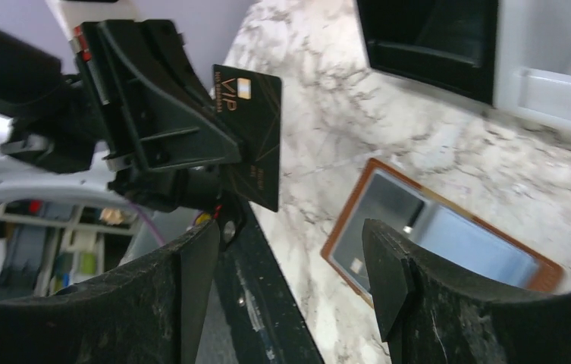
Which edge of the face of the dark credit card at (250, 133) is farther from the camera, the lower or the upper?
The lower edge.

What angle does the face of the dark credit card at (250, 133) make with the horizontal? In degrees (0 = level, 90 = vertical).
38 degrees.

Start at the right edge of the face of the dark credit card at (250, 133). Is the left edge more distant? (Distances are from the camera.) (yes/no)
Yes.

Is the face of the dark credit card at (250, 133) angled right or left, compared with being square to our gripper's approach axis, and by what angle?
36 degrees left.

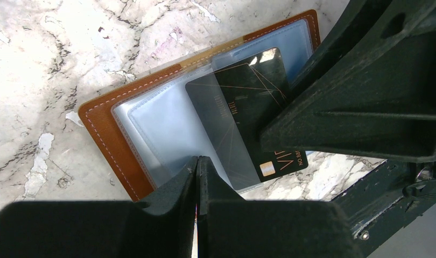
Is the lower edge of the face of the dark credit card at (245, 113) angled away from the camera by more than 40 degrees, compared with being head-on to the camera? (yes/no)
No.

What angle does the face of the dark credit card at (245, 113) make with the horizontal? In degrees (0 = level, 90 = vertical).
20 degrees.

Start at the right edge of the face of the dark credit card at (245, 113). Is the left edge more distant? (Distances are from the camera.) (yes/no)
No.

